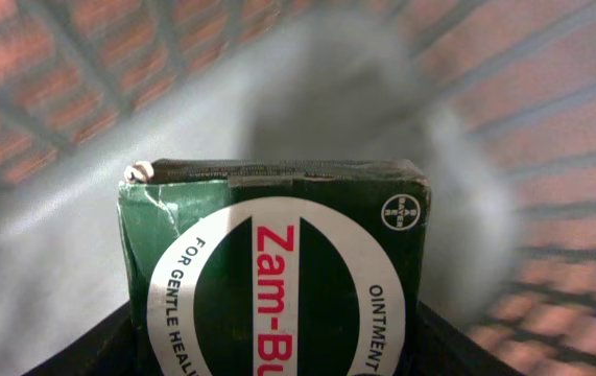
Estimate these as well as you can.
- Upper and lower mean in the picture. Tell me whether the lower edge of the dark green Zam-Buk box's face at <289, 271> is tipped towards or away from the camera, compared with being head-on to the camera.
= away
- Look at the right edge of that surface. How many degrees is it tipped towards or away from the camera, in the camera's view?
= away by 4°
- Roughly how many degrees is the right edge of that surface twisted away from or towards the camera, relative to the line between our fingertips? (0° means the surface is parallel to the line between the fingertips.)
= 0°
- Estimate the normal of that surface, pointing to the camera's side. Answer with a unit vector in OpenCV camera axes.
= [0.10, 0.17, -0.98]
